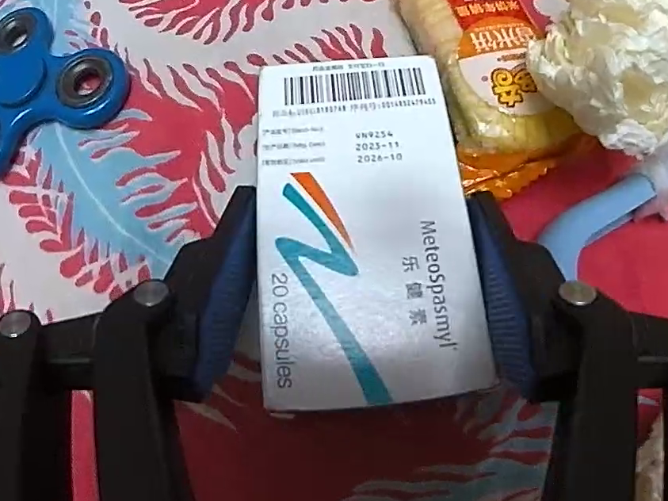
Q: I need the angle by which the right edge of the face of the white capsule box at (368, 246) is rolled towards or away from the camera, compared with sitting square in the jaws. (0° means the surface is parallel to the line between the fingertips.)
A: 1° away from the camera
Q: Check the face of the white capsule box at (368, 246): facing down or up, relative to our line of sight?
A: up
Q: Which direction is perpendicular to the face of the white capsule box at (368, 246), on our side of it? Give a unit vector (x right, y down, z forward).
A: [-0.04, -0.24, -0.97]
